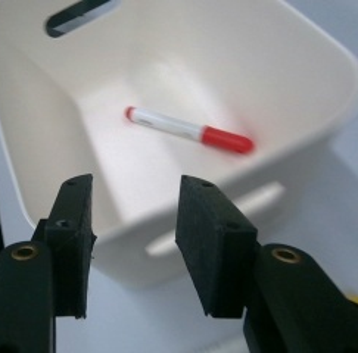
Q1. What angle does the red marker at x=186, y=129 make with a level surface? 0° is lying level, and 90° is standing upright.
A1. 3 deg

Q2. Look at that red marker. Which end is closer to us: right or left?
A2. the right end

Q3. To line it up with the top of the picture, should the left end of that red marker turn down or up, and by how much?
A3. turn it 15 deg down

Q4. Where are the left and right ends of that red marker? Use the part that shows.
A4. x=125, y=112 and x=253, y=148

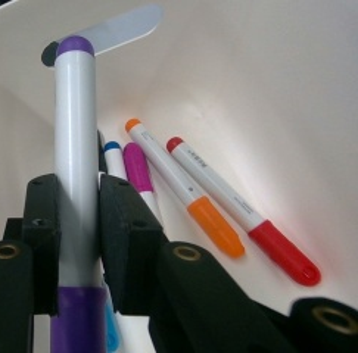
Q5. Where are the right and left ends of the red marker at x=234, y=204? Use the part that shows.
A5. x=316, y=285 and x=169, y=140

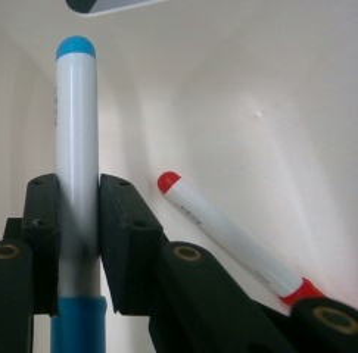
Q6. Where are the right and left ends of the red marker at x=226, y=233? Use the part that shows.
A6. x=312, y=305 and x=160, y=176

